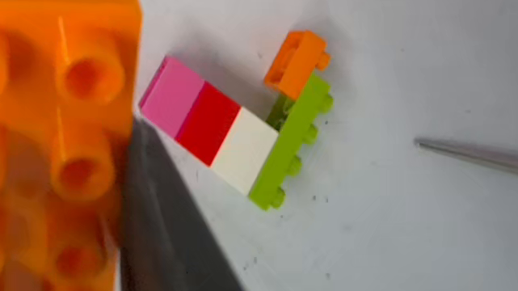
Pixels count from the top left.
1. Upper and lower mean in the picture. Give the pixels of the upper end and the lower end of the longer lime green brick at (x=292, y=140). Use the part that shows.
(x=323, y=76) and (x=259, y=207)
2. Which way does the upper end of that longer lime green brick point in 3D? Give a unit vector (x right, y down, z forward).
x=0.52, y=-0.85, z=0.07
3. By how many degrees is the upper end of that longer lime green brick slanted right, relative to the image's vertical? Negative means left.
26
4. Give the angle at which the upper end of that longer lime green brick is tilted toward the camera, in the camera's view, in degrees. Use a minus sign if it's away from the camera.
-6
